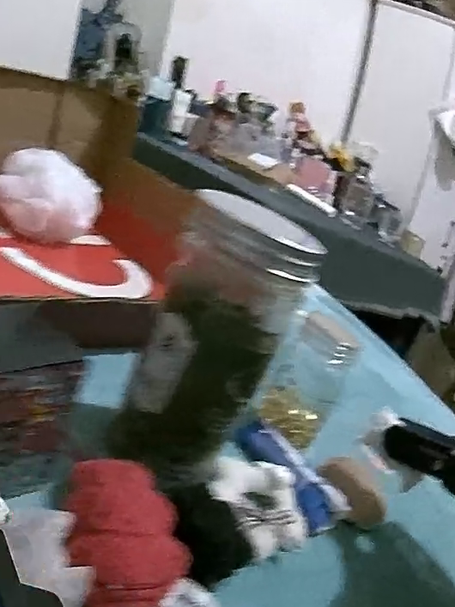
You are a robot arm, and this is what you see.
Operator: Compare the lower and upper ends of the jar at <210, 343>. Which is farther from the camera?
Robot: The lower end
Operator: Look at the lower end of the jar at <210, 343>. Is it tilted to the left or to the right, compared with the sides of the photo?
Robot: To the left
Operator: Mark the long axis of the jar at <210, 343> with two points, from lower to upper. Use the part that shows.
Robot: <145, 476> and <263, 206>
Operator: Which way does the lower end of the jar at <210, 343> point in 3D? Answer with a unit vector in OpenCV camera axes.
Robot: (-0.40, 0.88, 0.27)
